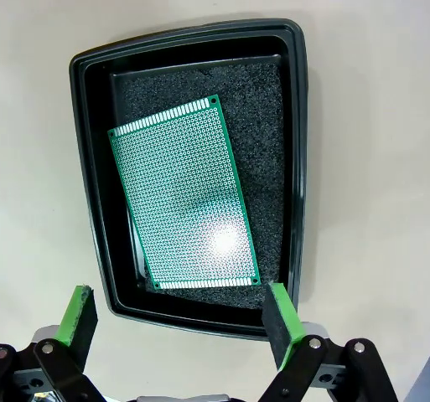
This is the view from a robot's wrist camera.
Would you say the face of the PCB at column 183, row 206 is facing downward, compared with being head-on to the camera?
Yes.
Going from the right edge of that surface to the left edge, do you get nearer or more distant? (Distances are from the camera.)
More distant.
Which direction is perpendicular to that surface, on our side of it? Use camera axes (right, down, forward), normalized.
x=-0.25, y=0.27, z=-0.93
